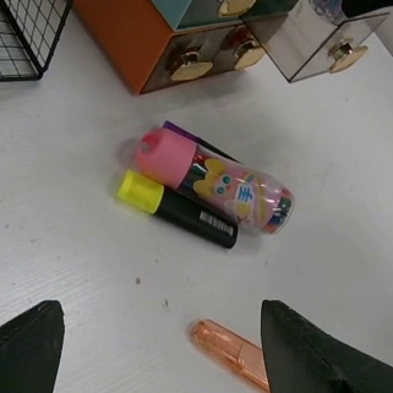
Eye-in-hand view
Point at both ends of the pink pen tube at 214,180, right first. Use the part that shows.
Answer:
289,216 and 139,145
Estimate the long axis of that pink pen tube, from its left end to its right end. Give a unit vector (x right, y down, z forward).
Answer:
x=0.89, y=0.41, z=0.20
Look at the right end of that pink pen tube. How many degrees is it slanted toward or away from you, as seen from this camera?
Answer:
13 degrees away
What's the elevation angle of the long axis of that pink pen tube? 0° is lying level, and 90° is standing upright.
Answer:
4 degrees
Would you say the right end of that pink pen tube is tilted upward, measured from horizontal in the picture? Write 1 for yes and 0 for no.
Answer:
0
